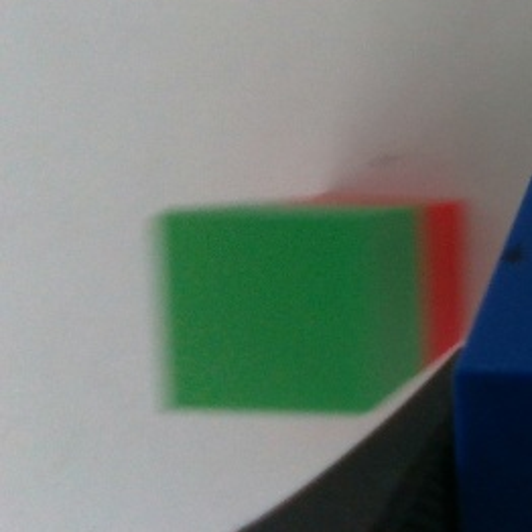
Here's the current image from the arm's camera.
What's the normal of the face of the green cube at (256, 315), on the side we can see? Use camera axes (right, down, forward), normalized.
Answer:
x=-0.36, y=0.11, z=-0.93
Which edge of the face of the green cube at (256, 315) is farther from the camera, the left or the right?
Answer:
left
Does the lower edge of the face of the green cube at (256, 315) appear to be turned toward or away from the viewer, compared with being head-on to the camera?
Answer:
away
